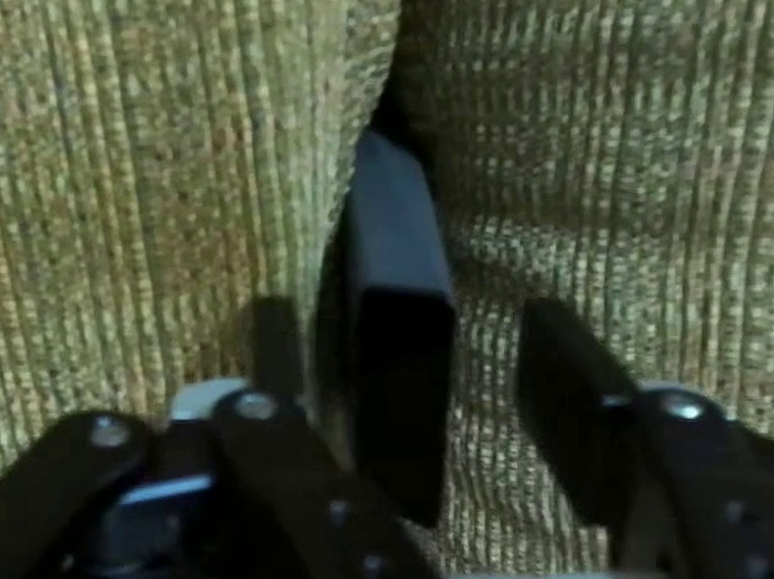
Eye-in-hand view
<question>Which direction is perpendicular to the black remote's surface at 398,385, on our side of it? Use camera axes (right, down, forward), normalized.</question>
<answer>x=-0.01, y=0.40, z=-0.92</answer>
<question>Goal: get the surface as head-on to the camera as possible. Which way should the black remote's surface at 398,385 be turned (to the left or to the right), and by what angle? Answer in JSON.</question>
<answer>{"turn": "right", "degrees": 1}</answer>
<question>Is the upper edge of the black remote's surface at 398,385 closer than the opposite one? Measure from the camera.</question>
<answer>Yes</answer>
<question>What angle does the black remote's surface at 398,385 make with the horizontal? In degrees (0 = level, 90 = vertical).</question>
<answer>3°</answer>
